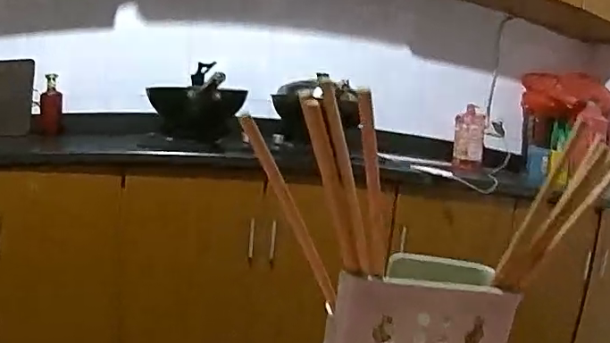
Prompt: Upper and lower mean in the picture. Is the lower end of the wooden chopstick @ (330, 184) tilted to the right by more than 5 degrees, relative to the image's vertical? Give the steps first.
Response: Ends: lower (350, 274); upper (307, 94)
Result: Yes

